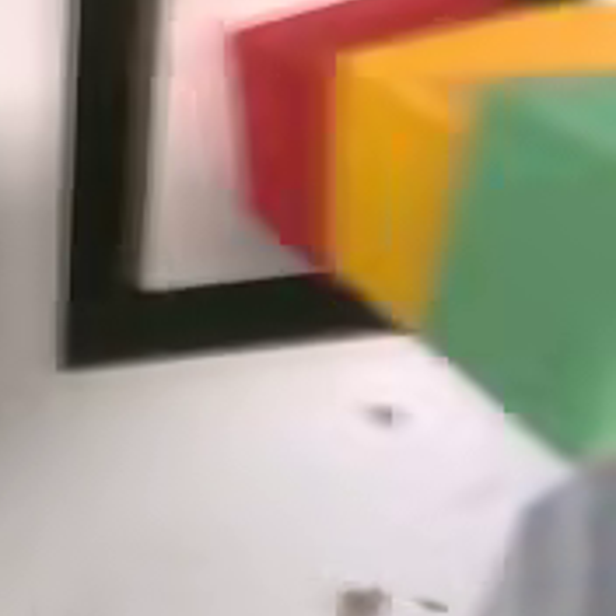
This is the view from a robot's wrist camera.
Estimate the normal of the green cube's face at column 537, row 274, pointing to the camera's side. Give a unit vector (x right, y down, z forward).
x=-0.87, y=0.25, z=-0.43
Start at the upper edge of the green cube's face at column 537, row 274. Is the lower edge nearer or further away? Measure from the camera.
Further away.
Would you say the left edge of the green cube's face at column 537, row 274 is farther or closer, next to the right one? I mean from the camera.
Farther.
